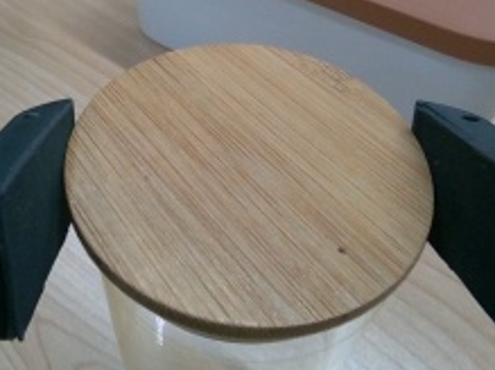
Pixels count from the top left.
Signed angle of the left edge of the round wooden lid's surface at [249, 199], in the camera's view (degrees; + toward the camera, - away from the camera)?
6
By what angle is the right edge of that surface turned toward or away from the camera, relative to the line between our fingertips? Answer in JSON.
{"direction": "none", "degrees": 0}
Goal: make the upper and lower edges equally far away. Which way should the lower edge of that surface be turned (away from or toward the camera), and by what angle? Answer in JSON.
{"turn": "away", "degrees": 36}
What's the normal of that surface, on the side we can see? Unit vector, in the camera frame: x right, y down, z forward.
[0.07, -0.61, -0.79]
